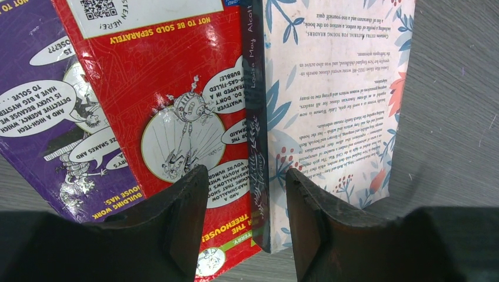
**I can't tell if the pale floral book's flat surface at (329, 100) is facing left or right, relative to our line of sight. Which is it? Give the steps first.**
Normal (right, down, forward): [0.52, 0.22, -0.82]
Result: right

